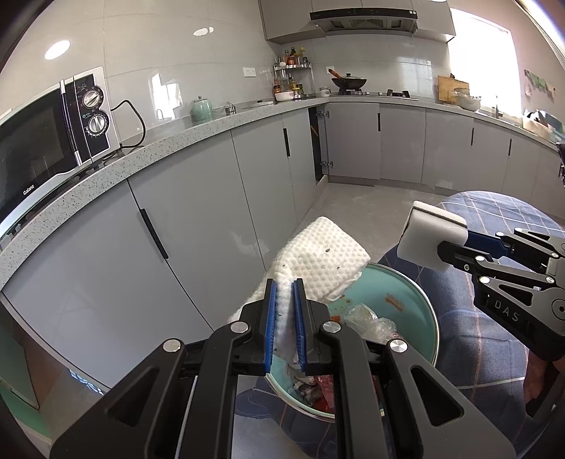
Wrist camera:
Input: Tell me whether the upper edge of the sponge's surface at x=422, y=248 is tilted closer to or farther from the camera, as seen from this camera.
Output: Closer to the camera.
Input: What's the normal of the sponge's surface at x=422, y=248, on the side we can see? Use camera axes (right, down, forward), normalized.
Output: (-0.50, 0.65, -0.58)
